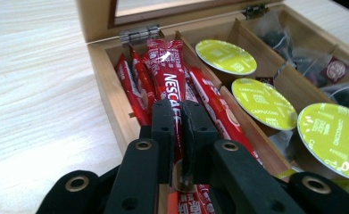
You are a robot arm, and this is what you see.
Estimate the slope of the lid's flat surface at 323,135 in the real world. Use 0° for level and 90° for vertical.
7 degrees.
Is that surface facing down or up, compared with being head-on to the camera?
Up.
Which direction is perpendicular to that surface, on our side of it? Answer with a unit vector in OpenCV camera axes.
x=0.01, y=-0.59, z=-0.81
